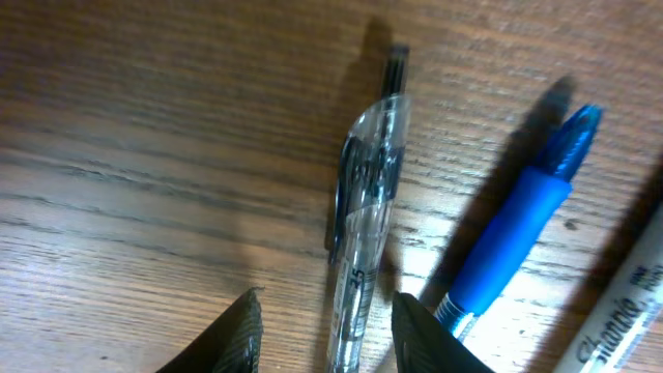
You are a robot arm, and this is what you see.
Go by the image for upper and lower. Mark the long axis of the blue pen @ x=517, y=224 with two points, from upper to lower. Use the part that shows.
x=594, y=105 and x=447, y=330
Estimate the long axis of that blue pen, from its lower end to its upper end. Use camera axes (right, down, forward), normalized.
(0.38, -0.87, -0.31)
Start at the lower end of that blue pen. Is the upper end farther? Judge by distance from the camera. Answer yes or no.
No.
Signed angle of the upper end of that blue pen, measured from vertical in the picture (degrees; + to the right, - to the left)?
33
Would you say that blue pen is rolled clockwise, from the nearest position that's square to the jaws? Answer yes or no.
Yes.
